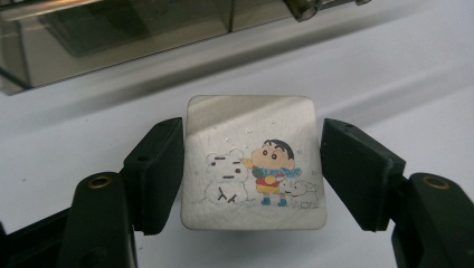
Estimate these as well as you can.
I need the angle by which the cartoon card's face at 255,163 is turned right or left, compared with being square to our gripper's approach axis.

right by 1 deg

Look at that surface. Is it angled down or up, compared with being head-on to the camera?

up

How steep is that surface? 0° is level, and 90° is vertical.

3 deg

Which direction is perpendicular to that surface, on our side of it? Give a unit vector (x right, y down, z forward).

[0.02, -0.35, -0.94]

